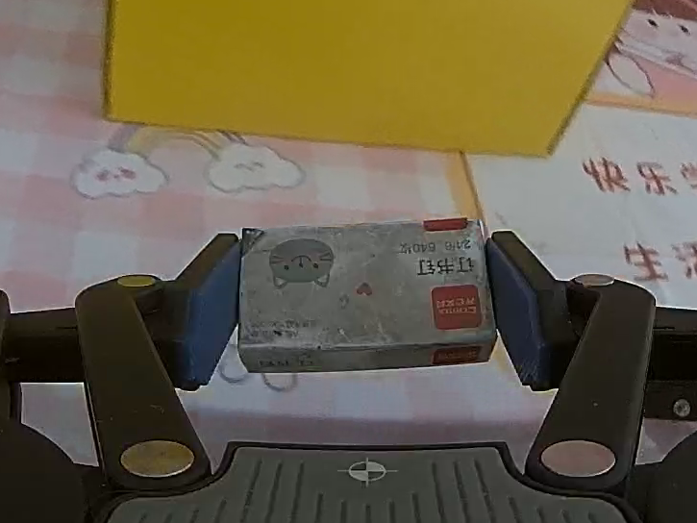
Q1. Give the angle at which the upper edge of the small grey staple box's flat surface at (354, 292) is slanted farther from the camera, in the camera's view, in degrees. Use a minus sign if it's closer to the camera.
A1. 27

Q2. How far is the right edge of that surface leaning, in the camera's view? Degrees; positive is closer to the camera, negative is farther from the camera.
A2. 2

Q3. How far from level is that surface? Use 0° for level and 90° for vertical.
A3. 18°

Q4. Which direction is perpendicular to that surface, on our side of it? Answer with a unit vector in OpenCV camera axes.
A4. x=-0.04, y=-0.48, z=-0.87

